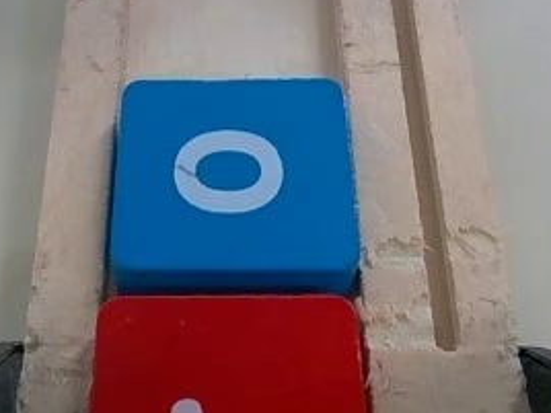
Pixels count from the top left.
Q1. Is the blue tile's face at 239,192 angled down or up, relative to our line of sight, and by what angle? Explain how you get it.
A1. Normal (right, down, forward): (0.23, -0.59, -0.78)
Result: 38° up

